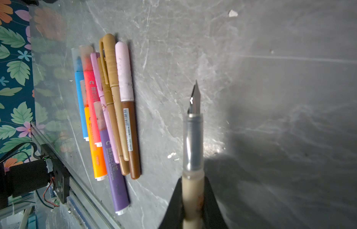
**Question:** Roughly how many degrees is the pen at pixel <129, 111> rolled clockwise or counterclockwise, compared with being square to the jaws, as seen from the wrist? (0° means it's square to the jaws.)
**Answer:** 7° counterclockwise

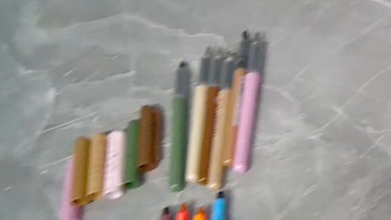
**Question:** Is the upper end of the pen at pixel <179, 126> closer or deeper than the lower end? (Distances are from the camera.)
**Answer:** Deeper

